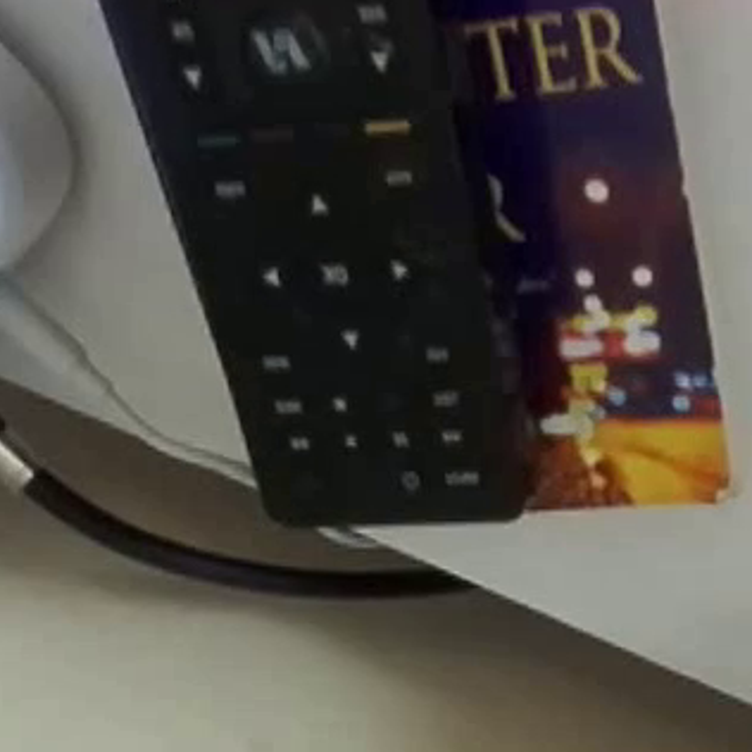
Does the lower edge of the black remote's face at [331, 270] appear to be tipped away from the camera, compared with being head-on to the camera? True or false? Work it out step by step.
Normal (right, down, forward): x=-0.30, y=0.38, z=-0.88
Result: true
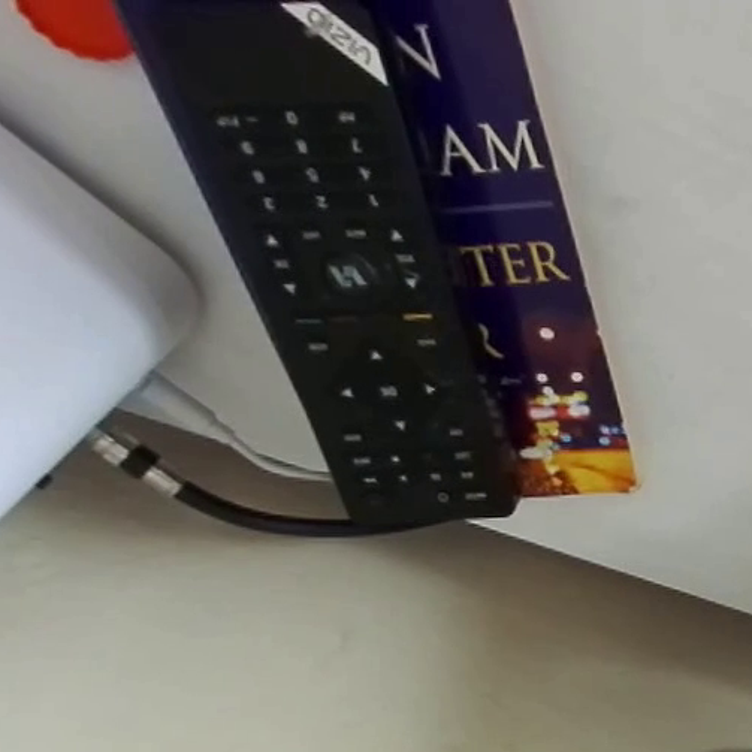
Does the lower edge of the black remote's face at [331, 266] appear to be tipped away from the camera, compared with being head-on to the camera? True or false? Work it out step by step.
Normal (right, down, forward): x=-0.30, y=0.48, z=-0.83
Result: true
